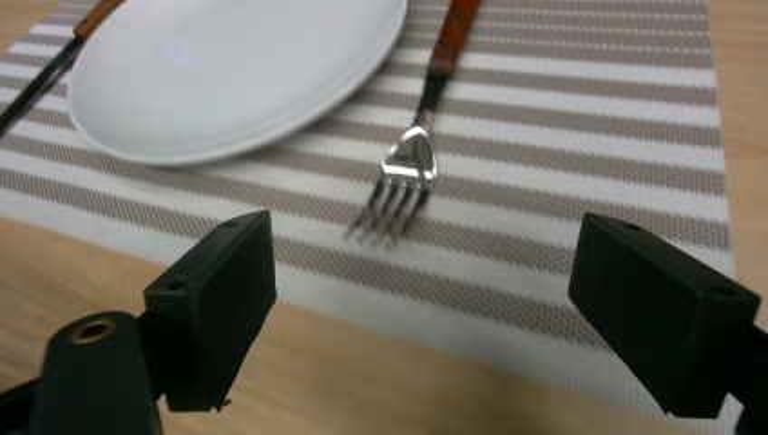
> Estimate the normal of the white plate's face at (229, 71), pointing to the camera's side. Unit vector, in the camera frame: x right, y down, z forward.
[-0.17, -0.50, -0.85]
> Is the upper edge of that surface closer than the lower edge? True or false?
false
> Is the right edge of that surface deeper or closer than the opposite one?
closer
